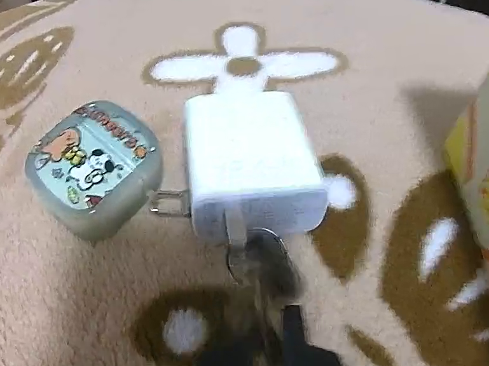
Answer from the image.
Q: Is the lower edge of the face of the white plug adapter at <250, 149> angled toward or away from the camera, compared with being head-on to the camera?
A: toward
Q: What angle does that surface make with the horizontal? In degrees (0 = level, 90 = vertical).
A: 2°
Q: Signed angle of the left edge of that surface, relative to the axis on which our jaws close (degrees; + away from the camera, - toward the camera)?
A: -3
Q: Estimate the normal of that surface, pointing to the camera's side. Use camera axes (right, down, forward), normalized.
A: [0.02, -0.60, -0.80]
